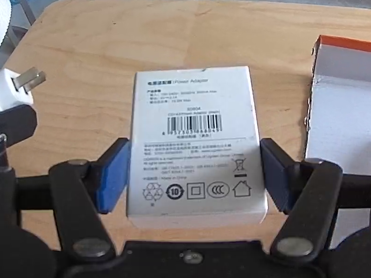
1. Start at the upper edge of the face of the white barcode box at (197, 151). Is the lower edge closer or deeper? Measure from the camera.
closer
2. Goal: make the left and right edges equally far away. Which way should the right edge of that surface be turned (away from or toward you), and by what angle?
turn it away from me by 3 degrees
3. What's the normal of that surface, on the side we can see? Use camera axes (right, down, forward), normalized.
[-0.07, -0.48, -0.87]
